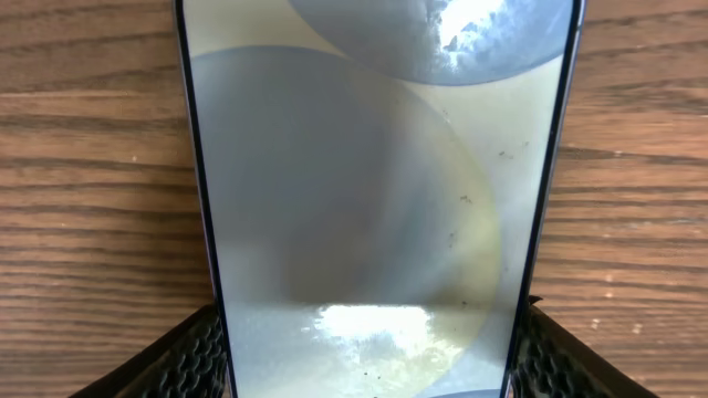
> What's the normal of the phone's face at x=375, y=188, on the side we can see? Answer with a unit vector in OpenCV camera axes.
(-0.01, 0.31, -0.95)
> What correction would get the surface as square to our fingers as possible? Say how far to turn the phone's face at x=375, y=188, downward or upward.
turn it 8 degrees downward
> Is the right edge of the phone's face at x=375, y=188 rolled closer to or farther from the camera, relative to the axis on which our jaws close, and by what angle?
1 degree closer to the camera
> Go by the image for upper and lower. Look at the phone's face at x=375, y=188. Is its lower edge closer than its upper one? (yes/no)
no
